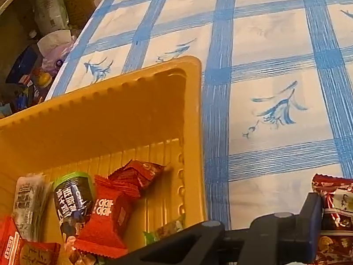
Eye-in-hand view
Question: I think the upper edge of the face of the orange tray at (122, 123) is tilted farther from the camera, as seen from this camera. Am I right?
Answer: No

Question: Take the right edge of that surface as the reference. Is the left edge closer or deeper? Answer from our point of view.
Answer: Deeper

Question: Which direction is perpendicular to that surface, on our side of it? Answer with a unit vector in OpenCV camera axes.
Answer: [-0.14, 0.61, -0.78]

